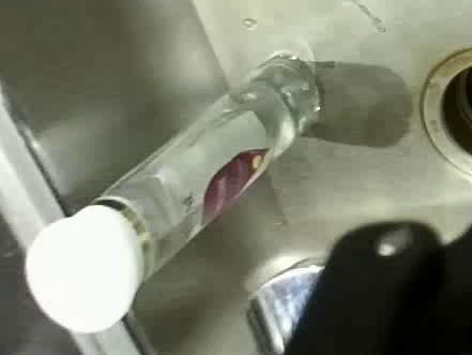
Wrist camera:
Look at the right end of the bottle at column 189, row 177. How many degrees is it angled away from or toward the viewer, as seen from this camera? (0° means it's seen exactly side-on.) away from the viewer by 40 degrees
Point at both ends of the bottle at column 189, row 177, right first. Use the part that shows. column 313, row 68 and column 39, row 310
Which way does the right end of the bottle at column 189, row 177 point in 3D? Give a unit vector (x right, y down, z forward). x=0.52, y=-0.56, z=0.64
